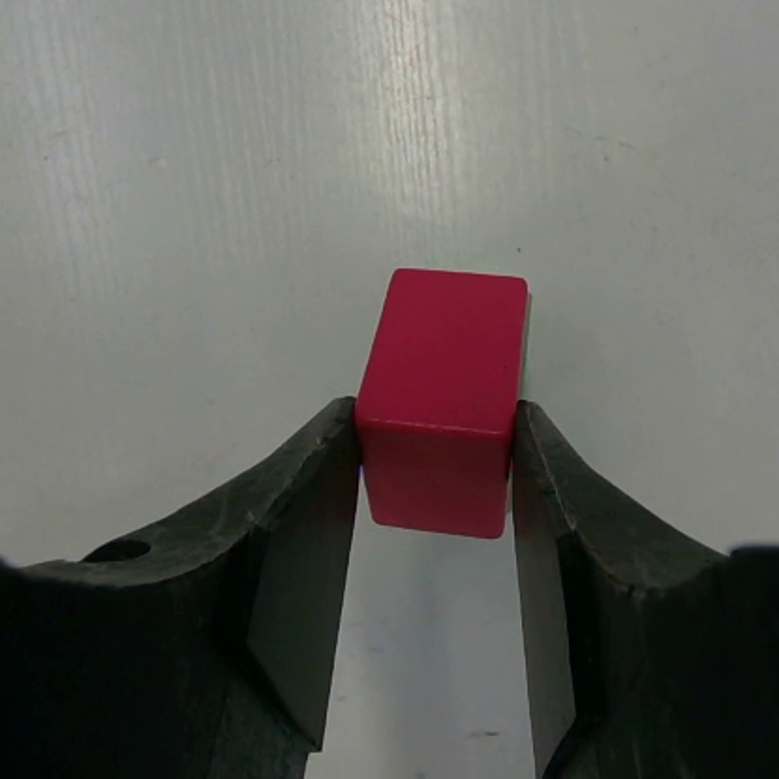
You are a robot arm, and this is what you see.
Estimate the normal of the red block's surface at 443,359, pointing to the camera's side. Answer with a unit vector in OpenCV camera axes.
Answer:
[-0.09, -0.57, -0.82]
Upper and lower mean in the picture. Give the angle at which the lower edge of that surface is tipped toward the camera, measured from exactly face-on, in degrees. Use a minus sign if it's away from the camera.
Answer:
37
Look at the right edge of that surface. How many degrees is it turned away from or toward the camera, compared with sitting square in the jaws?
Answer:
Toward the camera by 1 degree
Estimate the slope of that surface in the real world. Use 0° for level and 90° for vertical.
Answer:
43 degrees
